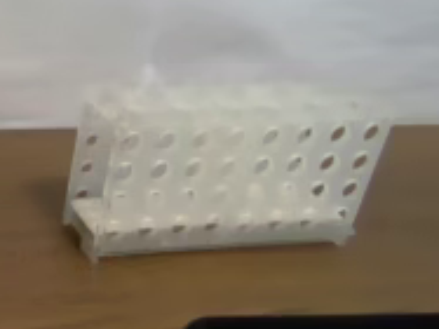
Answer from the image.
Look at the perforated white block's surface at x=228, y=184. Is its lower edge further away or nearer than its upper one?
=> further away
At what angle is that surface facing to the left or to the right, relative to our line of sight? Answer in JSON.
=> {"direction": "right", "degrees": 30}
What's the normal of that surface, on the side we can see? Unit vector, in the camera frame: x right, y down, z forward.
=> (0.44, 0.44, -0.78)
